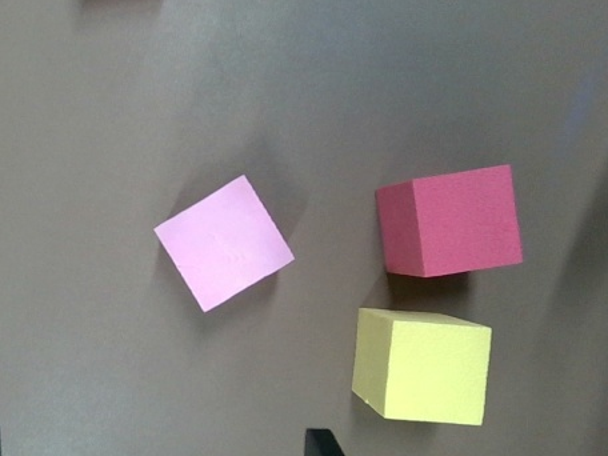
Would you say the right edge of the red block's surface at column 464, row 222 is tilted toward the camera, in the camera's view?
No.
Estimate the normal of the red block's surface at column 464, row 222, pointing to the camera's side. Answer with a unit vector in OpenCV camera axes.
(0.22, -0.03, -0.98)
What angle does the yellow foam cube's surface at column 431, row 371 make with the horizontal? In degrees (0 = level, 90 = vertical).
0°.
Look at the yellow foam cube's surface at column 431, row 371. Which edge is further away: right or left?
Right.
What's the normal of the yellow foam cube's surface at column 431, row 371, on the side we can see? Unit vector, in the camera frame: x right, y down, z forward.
(0.21, -0.03, -0.98)
